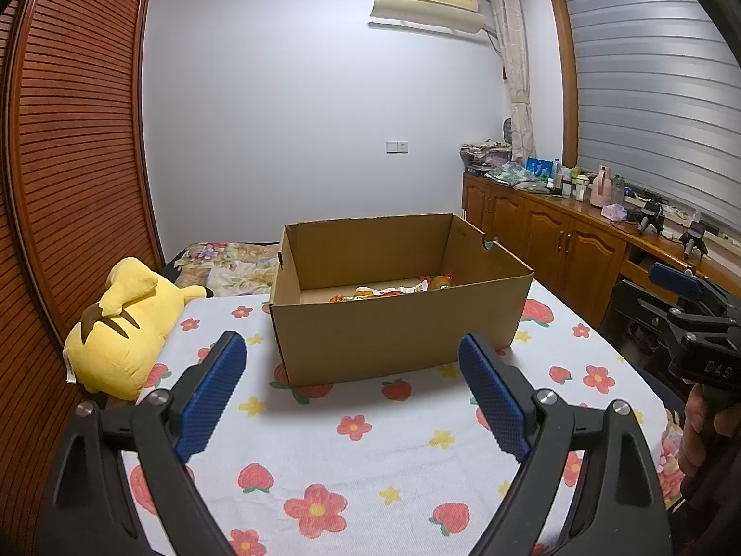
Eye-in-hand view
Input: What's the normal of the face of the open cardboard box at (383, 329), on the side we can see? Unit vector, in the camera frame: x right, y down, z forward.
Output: x=0.21, y=0.52, z=-0.83
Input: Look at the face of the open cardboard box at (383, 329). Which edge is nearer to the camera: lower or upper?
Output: Upper.
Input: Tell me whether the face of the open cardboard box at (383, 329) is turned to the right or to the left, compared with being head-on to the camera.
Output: Right.
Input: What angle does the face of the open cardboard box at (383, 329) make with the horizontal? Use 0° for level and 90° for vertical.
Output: 88 deg.
